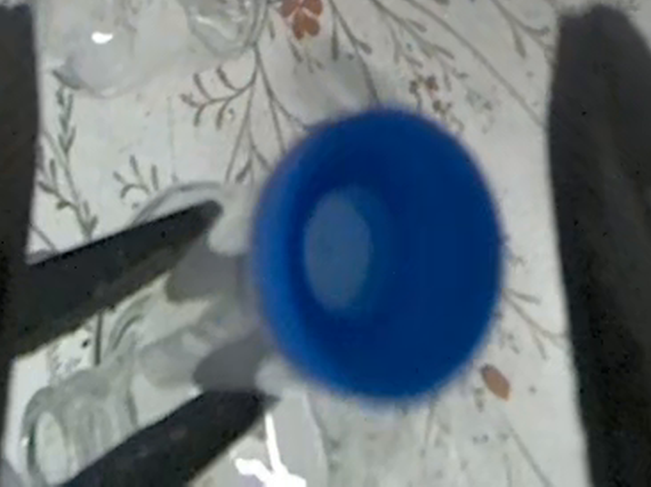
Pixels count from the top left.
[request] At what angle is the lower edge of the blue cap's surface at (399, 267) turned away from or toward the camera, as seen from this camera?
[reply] 0°
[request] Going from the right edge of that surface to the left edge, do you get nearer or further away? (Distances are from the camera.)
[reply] further away
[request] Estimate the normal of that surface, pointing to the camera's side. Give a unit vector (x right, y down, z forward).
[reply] (-0.25, -0.02, -0.97)
